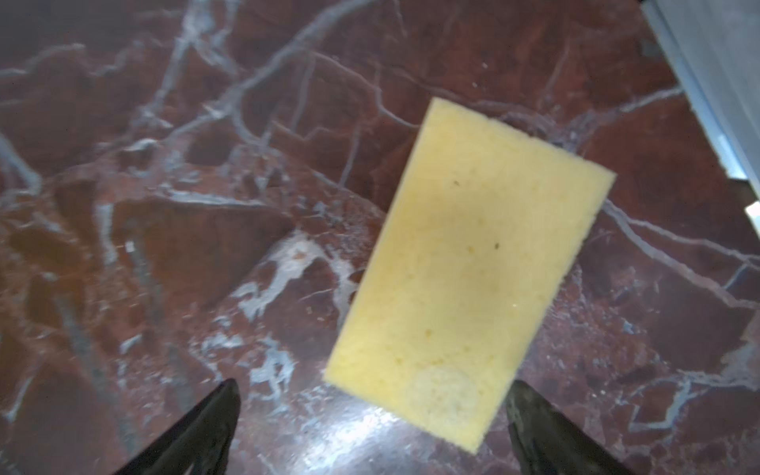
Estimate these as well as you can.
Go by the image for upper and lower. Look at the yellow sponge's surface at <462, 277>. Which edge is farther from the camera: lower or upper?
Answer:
Lower.
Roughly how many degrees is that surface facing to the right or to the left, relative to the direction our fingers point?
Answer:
Left by 6 degrees.
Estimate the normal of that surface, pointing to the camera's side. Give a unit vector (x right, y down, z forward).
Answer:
[-0.05, 0.11, -0.99]
